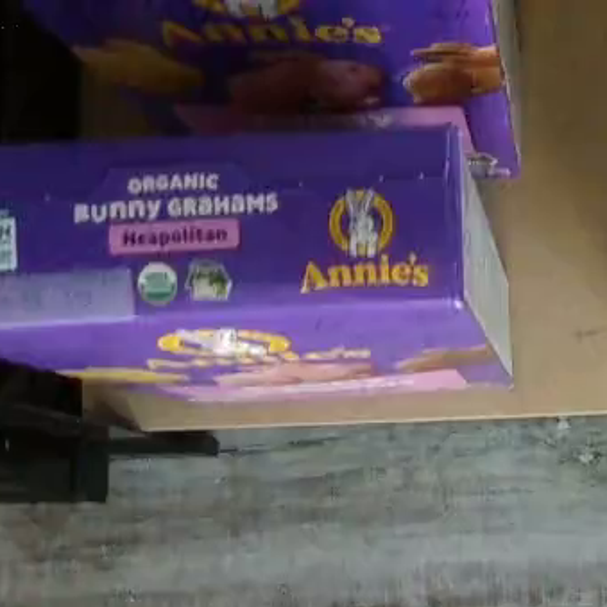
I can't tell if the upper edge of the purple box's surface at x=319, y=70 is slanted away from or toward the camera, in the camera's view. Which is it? Toward the camera.
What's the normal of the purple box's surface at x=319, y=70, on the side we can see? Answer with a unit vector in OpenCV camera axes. [-0.04, 0.98, -0.20]
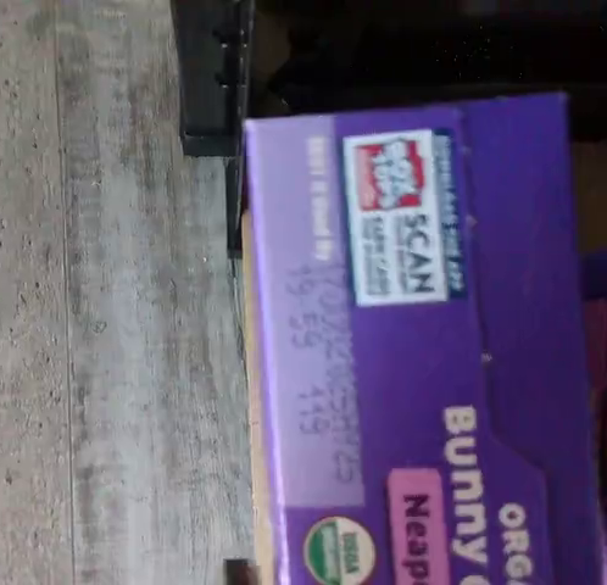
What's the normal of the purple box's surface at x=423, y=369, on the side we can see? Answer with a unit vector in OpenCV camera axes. [0.13, -0.08, -0.99]
